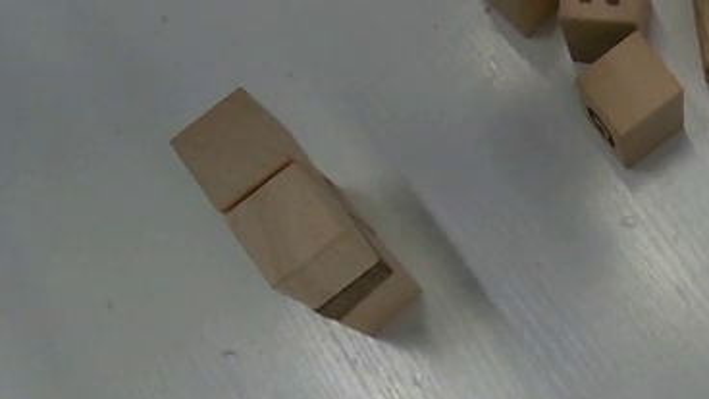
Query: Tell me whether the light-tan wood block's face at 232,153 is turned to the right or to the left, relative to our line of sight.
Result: To the left.
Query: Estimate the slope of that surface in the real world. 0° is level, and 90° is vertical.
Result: 1 degree.
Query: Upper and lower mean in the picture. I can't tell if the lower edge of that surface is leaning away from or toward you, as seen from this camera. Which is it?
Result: Toward me.
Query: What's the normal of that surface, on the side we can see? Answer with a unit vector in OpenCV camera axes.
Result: (-0.38, -0.35, -0.86)
